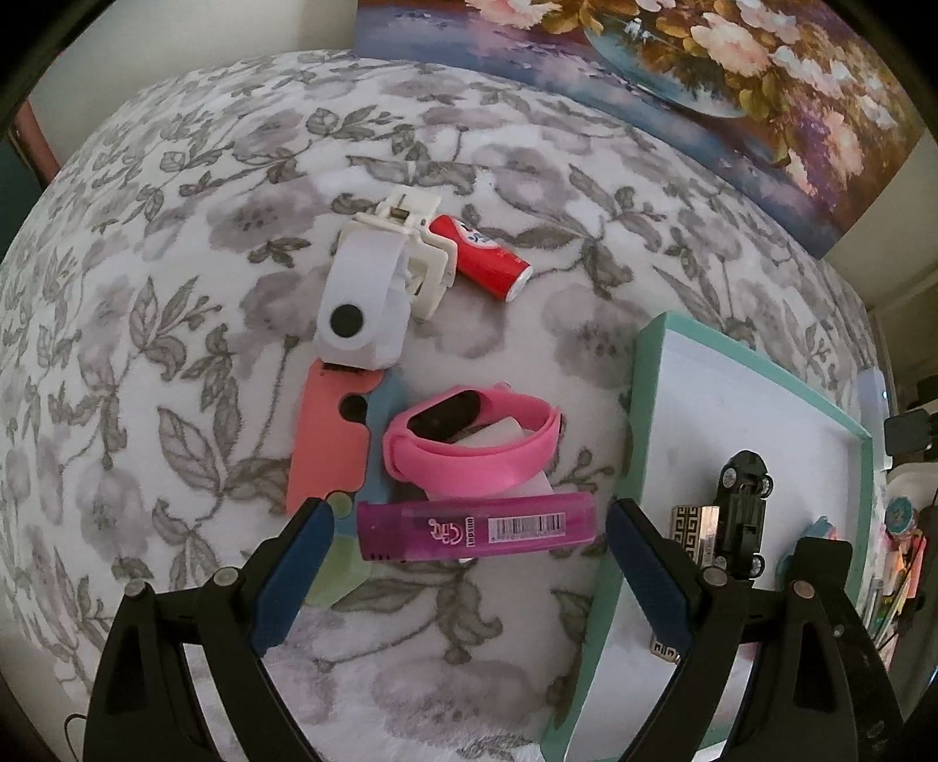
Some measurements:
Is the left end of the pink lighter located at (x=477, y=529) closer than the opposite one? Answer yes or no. Yes
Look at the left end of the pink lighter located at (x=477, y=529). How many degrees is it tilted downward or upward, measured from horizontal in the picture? Down by 5°
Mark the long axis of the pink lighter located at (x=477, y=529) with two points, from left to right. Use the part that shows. (x=357, y=535) and (x=596, y=514)
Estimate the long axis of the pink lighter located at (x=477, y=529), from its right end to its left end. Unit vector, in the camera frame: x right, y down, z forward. (-0.99, 0.04, -0.13)
